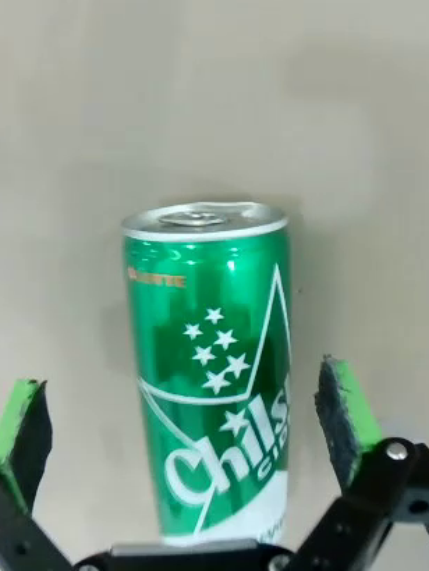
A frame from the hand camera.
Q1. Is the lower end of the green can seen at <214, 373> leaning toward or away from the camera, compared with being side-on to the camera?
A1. Away.

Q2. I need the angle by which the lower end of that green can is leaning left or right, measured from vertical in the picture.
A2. 2 degrees right.

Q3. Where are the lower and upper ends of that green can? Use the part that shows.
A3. <218, 545> and <208, 202>

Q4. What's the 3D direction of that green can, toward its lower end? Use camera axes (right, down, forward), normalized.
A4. (0.03, 0.96, 0.27)

